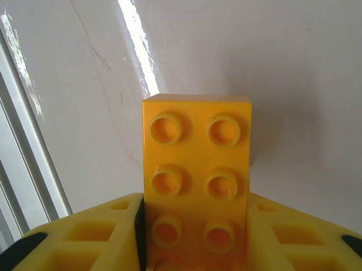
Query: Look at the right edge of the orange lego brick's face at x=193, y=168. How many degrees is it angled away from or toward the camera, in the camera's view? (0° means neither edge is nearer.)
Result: Toward by 2°.
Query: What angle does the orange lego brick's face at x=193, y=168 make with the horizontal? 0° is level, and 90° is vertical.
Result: 13°.
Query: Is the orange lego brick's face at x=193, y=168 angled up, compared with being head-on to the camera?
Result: No.
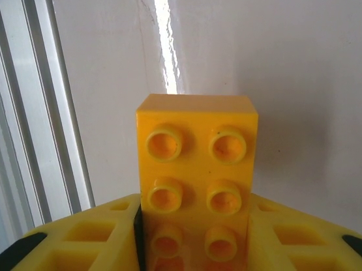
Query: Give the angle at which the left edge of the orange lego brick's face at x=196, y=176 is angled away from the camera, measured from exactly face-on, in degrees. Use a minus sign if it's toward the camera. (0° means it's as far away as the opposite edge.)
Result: 0
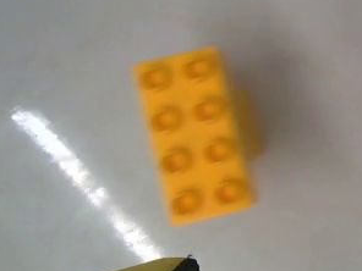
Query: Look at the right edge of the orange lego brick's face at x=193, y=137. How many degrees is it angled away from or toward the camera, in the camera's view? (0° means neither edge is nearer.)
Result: Toward by 13°.
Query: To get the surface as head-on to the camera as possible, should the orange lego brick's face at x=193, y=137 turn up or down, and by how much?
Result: Turn it up by 1°.
